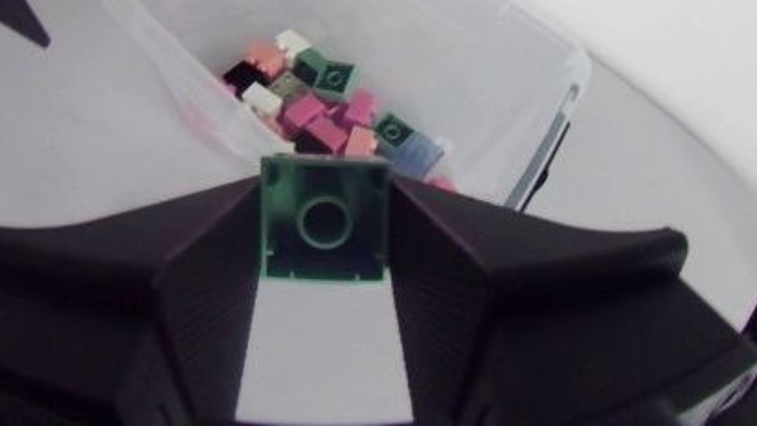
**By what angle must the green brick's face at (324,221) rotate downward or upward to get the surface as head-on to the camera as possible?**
turn it upward by 16 degrees

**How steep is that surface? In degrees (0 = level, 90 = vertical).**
36 degrees

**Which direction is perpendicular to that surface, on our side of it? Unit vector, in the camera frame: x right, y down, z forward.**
[0.09, 0.25, -0.96]

